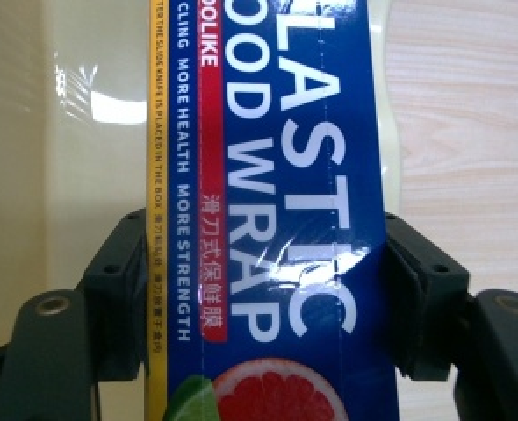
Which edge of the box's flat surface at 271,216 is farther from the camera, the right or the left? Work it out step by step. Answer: Normal (right, down, forward): [0.17, -0.16, -0.97]
Result: Right.
